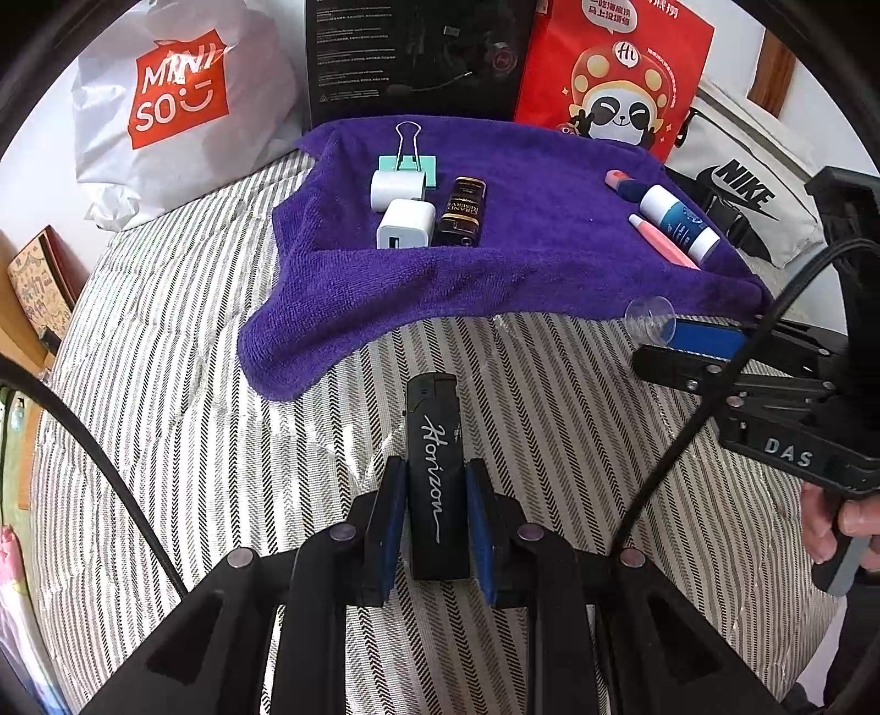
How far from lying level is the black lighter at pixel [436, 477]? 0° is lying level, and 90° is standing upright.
5°.

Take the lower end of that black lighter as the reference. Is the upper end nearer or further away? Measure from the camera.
Further away.

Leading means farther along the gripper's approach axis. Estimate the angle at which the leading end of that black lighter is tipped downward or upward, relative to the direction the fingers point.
51° up.

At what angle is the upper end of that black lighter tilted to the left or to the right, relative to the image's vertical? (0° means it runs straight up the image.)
3° left.

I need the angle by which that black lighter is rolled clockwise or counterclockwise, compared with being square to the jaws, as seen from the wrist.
4° CCW.

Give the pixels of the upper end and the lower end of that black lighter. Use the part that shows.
[430, 373] and [441, 580]

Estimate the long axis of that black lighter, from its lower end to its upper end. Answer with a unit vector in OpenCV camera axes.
x=-0.06, y=-0.89, z=0.46

